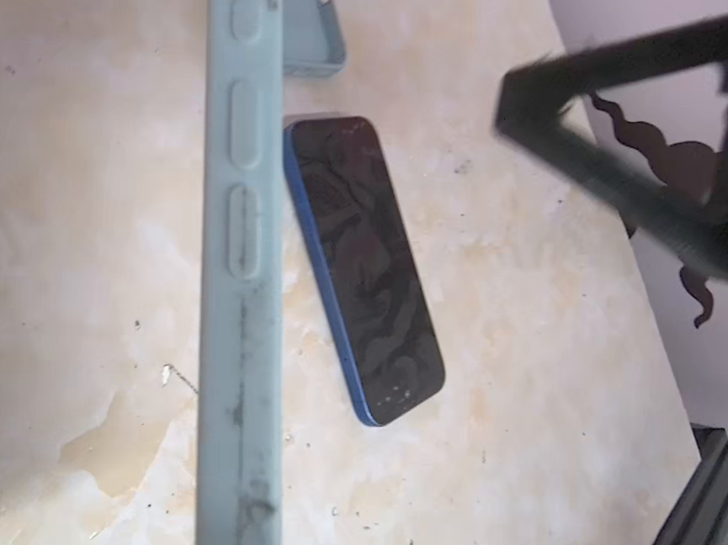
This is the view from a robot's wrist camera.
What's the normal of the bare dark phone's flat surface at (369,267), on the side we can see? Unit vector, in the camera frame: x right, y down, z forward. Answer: [0.74, -0.22, -0.64]
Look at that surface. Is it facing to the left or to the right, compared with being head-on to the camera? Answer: right
